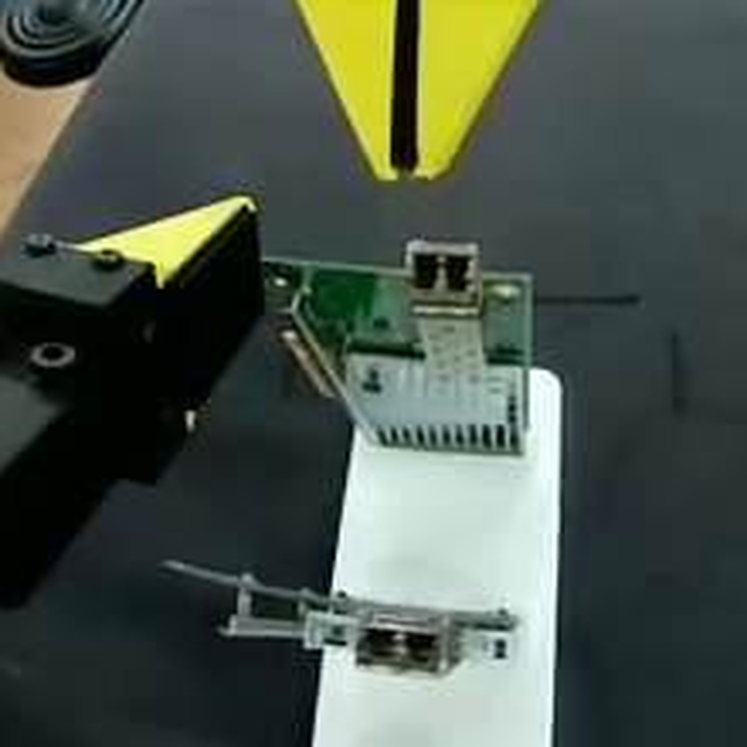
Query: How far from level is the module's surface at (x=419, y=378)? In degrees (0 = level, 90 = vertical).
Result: 86°
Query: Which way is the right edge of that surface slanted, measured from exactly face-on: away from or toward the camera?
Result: toward
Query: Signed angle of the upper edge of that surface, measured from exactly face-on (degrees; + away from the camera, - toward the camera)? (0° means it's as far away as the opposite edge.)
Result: -66
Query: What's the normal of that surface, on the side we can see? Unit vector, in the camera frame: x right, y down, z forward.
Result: x=-0.13, y=0.91, z=-0.40
